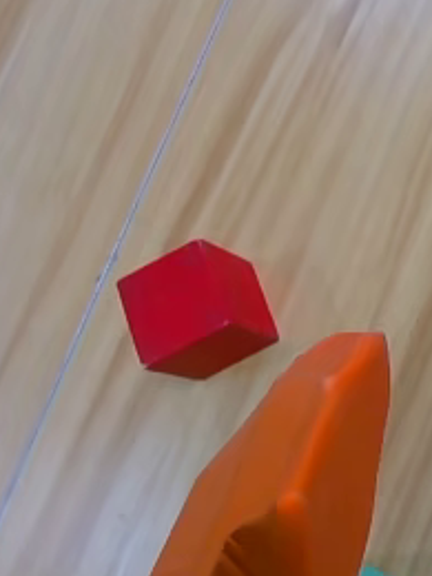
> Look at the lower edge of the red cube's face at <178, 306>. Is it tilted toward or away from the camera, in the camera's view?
Toward.
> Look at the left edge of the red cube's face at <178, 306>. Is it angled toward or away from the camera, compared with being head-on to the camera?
Away.
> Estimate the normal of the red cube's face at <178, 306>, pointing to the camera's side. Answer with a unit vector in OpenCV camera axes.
x=-0.53, y=-0.20, z=-0.82
